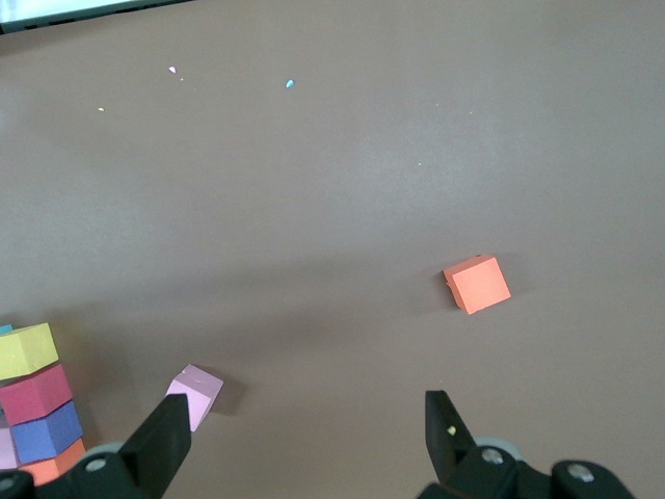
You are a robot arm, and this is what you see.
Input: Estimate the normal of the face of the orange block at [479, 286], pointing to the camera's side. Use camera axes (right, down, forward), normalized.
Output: [-0.08, 0.08, -0.99]
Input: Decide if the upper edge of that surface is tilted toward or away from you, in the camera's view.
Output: Toward me
